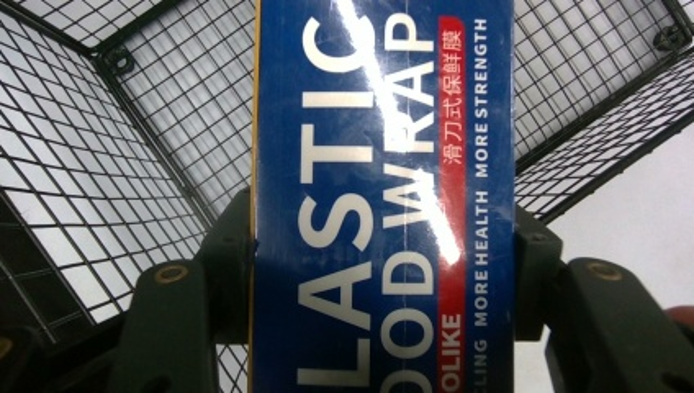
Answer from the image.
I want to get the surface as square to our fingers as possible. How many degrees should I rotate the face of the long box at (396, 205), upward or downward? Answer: turn it 22 degrees downward
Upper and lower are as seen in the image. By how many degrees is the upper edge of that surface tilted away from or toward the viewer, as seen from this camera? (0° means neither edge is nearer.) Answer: 3 degrees away from the viewer
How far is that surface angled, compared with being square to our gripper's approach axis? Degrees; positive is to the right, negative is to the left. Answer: -1
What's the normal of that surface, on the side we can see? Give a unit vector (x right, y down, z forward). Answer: [-0.01, -0.07, -1.00]
